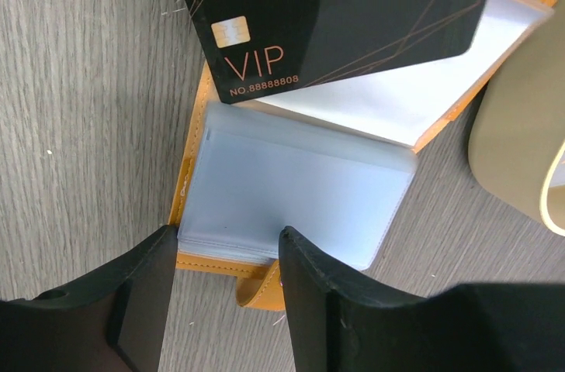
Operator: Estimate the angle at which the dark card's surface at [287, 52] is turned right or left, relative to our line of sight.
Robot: 15° right
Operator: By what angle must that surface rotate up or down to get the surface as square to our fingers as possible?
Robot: turn it 1° up
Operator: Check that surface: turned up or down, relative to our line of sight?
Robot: down
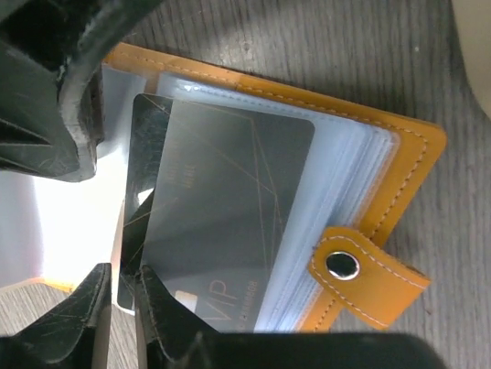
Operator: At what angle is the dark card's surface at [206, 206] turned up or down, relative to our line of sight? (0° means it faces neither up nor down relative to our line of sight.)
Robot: 19° down
